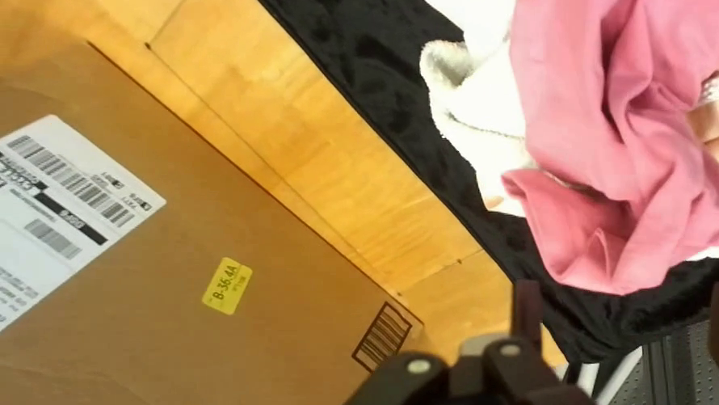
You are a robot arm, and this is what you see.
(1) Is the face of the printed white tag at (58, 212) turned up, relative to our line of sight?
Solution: yes
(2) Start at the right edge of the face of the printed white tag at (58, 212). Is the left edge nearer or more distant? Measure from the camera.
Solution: nearer
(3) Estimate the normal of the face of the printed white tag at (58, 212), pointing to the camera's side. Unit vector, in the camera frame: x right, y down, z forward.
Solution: [0.52, -0.53, -0.67]
